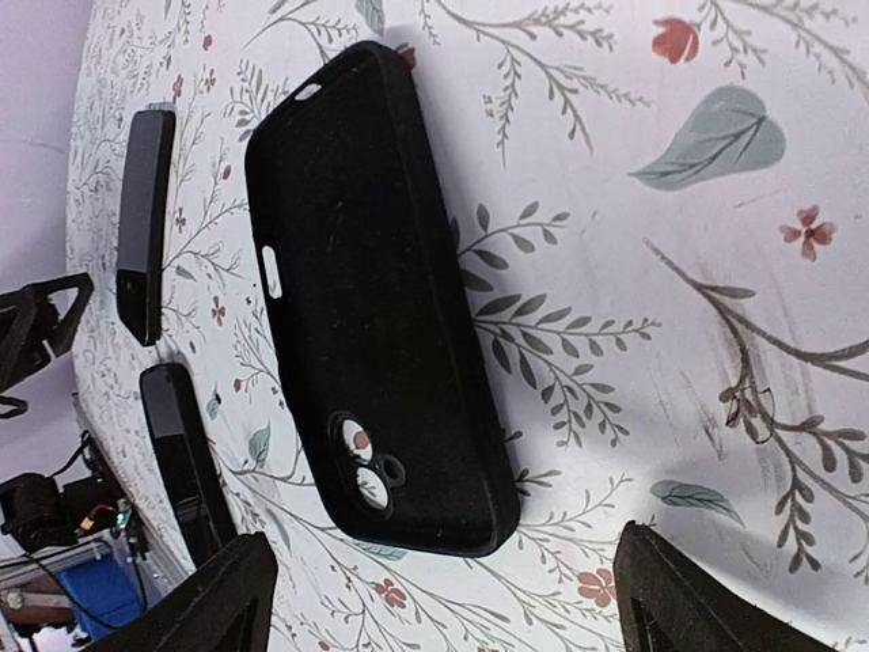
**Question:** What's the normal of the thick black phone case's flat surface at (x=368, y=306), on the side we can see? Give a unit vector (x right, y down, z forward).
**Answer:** (-0.63, 0.18, -0.75)

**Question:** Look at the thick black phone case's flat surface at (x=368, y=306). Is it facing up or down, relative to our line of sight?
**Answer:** Down.

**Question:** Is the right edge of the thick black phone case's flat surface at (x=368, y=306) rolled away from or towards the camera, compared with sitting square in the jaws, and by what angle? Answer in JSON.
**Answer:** {"direction": "towards", "degrees": 39}

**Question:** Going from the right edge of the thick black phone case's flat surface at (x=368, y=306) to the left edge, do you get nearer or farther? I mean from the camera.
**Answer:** Farther.

